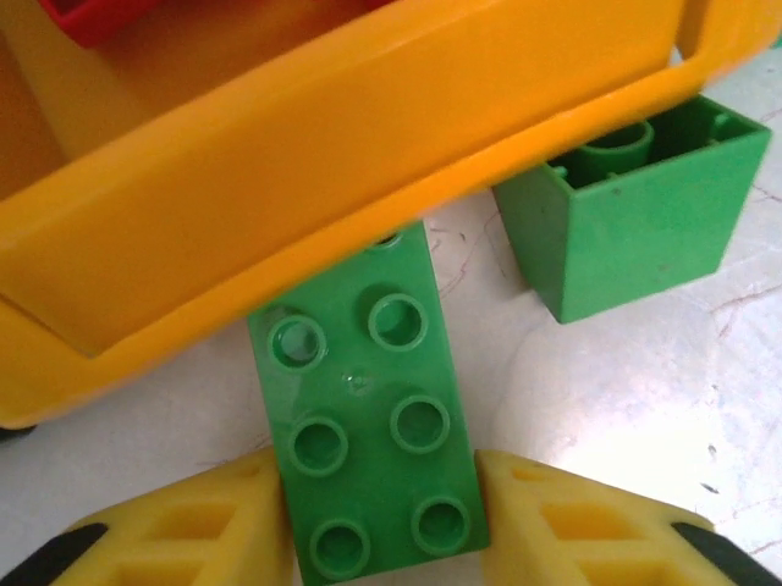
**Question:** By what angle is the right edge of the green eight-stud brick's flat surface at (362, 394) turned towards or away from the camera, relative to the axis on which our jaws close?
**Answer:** away by 2 degrees

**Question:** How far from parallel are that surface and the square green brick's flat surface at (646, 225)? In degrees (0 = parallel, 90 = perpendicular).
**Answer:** 43 degrees

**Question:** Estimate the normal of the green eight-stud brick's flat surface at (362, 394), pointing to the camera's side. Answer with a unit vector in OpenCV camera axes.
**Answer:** x=0.05, y=-0.01, z=-1.00

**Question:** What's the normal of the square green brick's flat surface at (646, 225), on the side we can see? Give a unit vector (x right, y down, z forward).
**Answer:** x=0.20, y=0.66, z=-0.73

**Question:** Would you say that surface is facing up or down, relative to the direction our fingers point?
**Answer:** down

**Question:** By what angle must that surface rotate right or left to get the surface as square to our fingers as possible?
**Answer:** turn it left by 11 degrees

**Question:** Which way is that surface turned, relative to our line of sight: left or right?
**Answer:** right

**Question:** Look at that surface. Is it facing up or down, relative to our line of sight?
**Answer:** down

